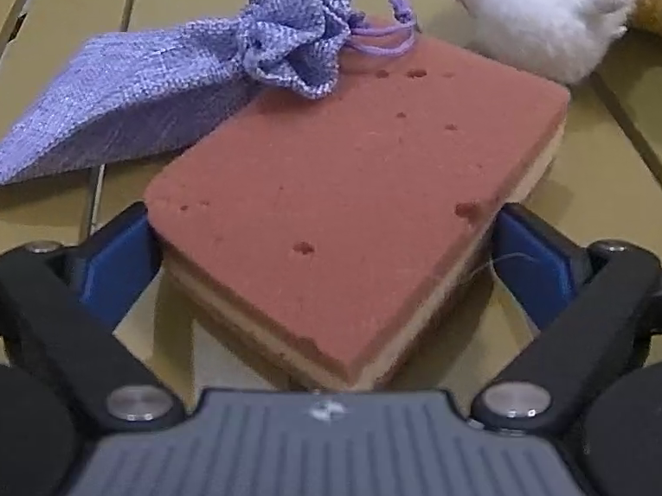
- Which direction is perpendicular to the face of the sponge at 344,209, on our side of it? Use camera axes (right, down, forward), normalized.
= [-0.08, -0.61, -0.79]
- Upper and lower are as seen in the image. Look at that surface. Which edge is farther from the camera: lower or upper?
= Upper.
